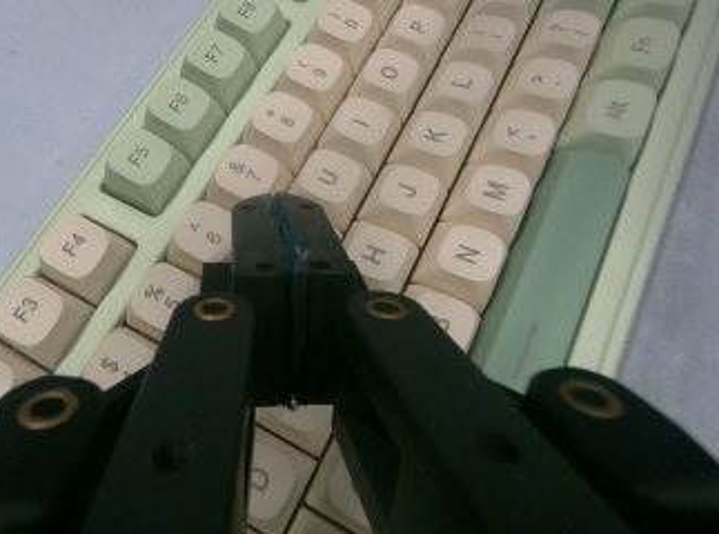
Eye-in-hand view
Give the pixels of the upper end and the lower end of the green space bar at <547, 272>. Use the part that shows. <593, 152> and <504, 384>
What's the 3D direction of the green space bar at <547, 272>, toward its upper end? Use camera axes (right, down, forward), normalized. x=0.42, y=-0.82, z=0.39
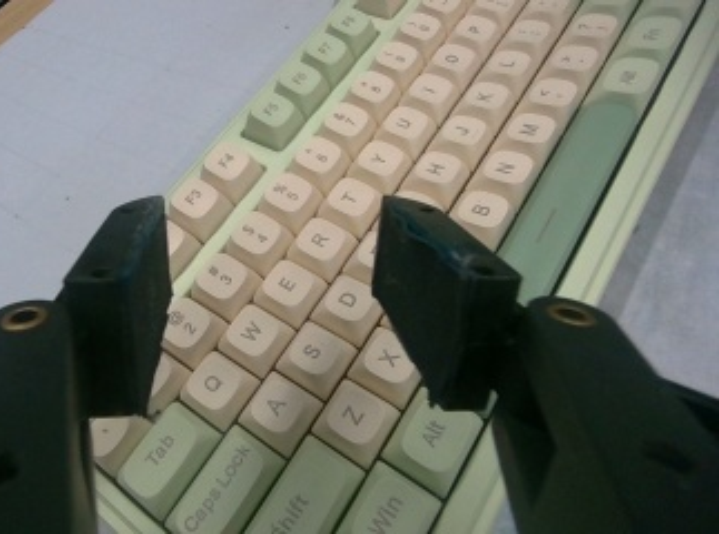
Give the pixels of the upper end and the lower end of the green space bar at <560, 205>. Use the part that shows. <618, 101> and <510, 296>
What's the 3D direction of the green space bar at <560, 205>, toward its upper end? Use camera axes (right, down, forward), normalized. x=0.51, y=-0.75, z=0.43
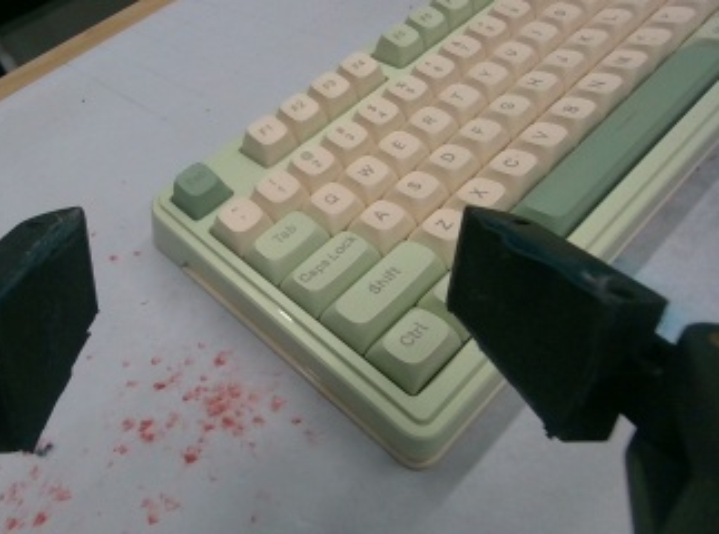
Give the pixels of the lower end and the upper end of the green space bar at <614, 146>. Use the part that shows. <537, 227> and <717, 43>
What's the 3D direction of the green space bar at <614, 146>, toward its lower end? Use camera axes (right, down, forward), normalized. x=-0.66, y=0.61, z=-0.44
